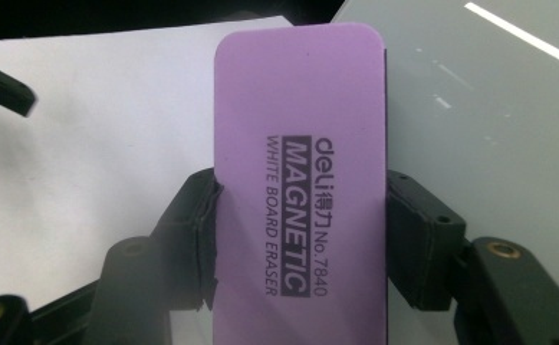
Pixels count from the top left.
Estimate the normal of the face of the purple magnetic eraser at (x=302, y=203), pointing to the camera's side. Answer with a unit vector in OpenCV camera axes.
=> [-0.10, 0.00, -0.99]
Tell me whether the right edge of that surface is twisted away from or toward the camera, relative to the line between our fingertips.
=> Toward.
